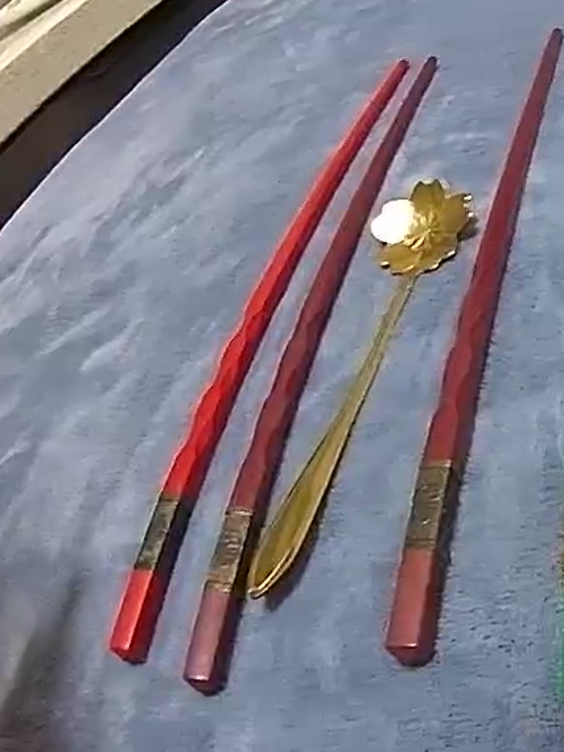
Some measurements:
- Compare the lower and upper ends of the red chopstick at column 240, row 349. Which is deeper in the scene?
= the upper end
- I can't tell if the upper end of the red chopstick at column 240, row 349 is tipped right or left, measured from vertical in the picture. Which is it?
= right
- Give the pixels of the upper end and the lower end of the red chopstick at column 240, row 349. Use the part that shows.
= column 403, row 60 and column 123, row 659
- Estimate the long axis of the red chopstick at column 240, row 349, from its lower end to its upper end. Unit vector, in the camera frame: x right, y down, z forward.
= (0.32, -0.76, 0.57)
